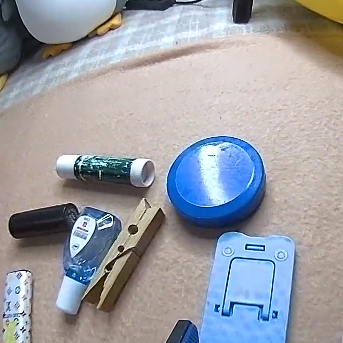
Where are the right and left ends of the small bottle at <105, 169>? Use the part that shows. <155, 174> and <55, 165>
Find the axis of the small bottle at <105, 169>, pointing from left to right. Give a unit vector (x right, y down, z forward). x=0.88, y=0.10, z=-0.46
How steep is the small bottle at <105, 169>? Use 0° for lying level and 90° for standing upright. 0°
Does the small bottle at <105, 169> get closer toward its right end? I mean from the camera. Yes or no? yes
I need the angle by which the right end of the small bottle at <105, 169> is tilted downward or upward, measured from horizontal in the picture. down by 5°
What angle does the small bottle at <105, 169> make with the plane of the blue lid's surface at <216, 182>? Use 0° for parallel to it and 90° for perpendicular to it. 1°
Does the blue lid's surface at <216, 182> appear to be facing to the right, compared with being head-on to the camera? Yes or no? no
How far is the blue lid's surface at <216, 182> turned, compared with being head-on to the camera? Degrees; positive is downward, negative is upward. -31
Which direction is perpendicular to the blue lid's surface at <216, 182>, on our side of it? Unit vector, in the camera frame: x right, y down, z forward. x=-0.32, y=-0.52, z=-0.79
